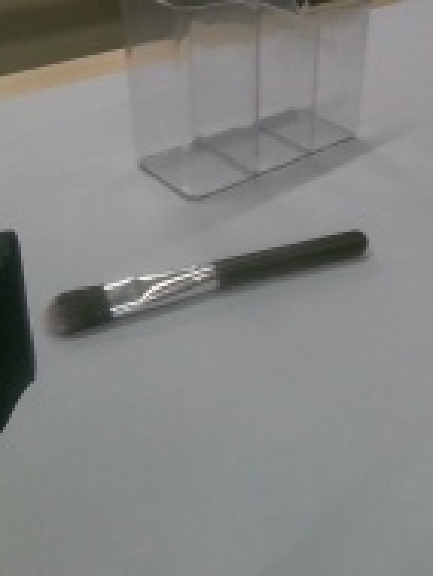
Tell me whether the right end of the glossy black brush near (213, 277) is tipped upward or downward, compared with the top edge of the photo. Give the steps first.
Ends: right (366, 239); left (51, 316)
Result: Upward

